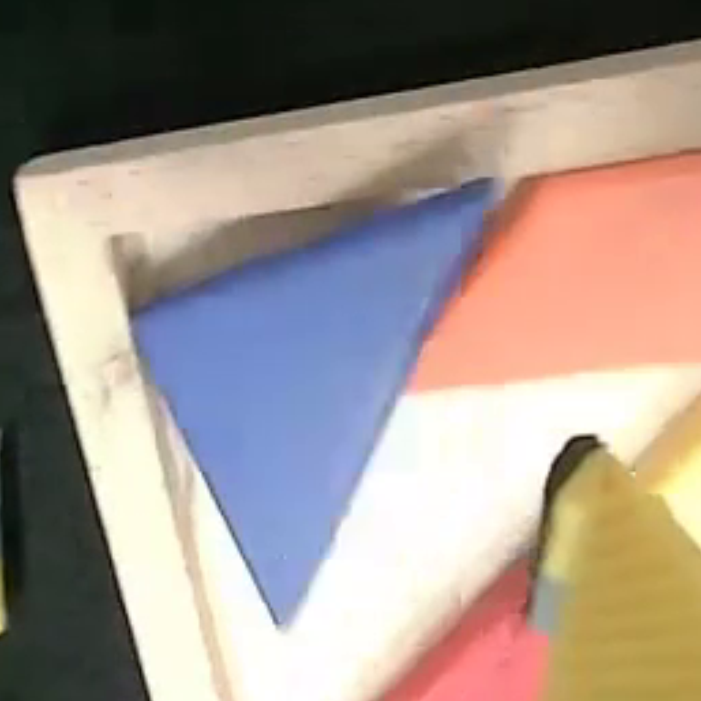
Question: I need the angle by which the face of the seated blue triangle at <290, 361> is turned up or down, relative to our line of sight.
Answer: 29 deg down

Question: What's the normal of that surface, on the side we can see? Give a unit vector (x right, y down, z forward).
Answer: [0.01, 0.47, -0.88]

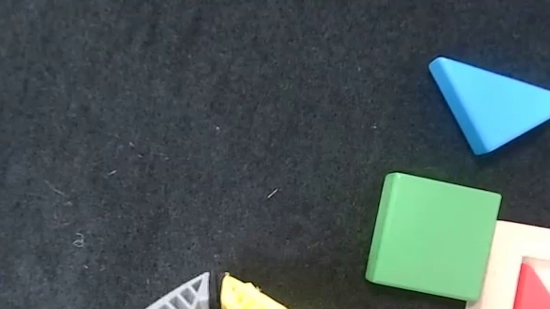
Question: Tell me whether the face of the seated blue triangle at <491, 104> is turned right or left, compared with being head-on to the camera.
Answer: Right

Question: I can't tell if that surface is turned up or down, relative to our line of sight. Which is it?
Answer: Up

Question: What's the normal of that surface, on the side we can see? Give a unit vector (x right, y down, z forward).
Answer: [0.09, -0.16, -0.98]

